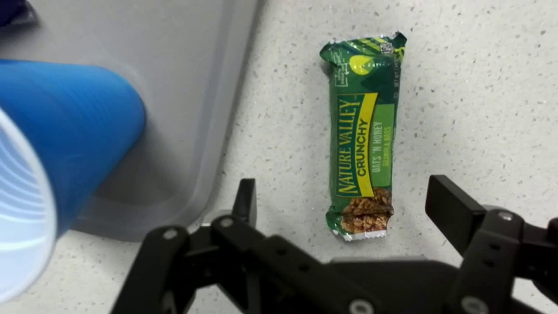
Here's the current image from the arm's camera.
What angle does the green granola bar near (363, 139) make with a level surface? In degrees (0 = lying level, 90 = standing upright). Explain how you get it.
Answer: Ends: lower (359, 241); upper (367, 35)
Axis, upper to lower (right, down, forward): (0.05, 0.94, 0.34)
Up: (0.02, 0.33, -0.95)
Result: 1 deg.
